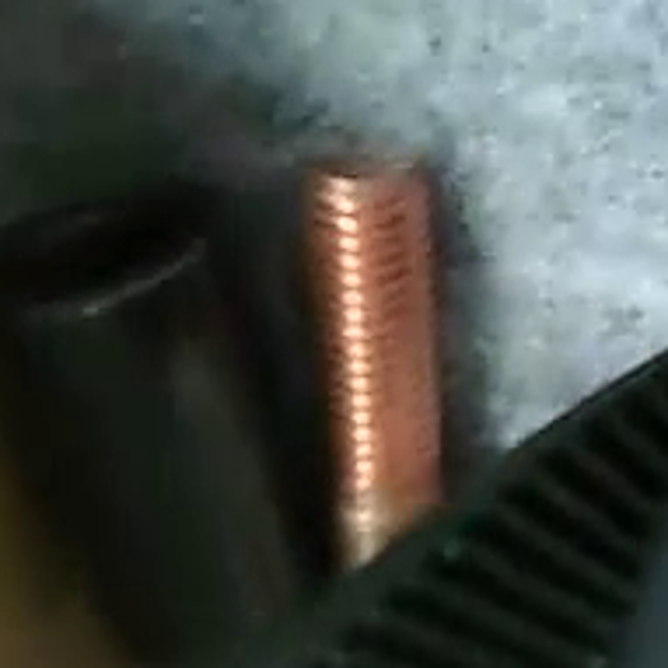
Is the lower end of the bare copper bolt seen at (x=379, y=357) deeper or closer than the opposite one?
Deeper
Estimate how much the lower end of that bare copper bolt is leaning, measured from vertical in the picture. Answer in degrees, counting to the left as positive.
-3
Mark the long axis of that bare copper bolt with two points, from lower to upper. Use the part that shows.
(x=391, y=560) and (x=368, y=160)
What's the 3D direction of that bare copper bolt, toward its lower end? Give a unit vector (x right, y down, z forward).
(0.08, 0.88, 0.47)
